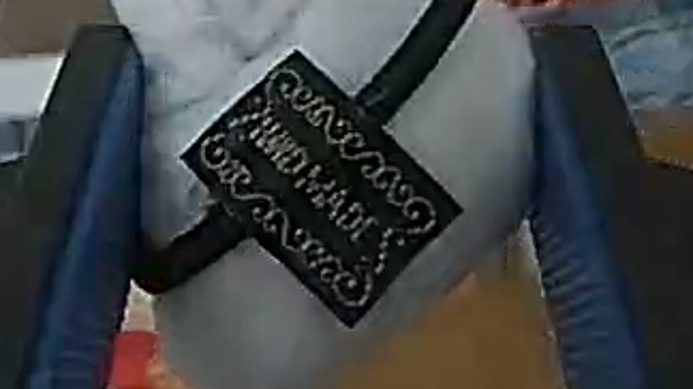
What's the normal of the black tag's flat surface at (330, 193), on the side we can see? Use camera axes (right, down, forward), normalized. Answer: (0.06, -0.01, -1.00)
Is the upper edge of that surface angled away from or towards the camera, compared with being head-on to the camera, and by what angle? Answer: 1 degree away
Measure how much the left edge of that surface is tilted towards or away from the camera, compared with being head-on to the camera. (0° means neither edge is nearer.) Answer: 3 degrees towards
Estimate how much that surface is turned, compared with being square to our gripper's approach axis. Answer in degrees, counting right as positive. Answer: 3
